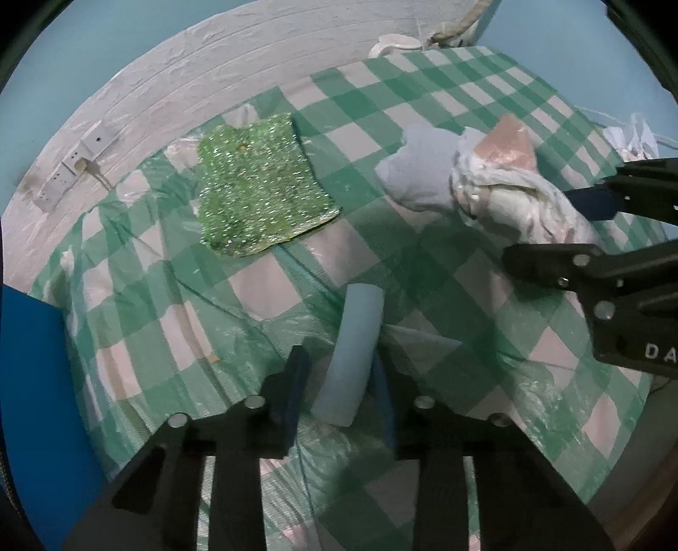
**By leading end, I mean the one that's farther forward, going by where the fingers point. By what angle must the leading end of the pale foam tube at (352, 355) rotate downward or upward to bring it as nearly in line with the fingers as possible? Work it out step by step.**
Ends: upper (371, 284); lower (332, 424)
Axis, lower to upper (right, down, forward): [0.27, -0.90, 0.34]
Fingers: [-0.02, -0.23, 0.97]
Result: turn it 56° downward

